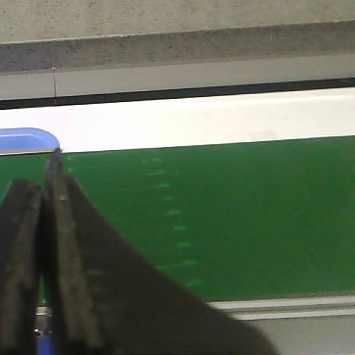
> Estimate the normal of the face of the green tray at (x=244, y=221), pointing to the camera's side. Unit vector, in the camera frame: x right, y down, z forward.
(0.09, -0.73, -0.68)
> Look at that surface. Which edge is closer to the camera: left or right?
left
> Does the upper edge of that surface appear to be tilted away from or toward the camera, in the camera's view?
away
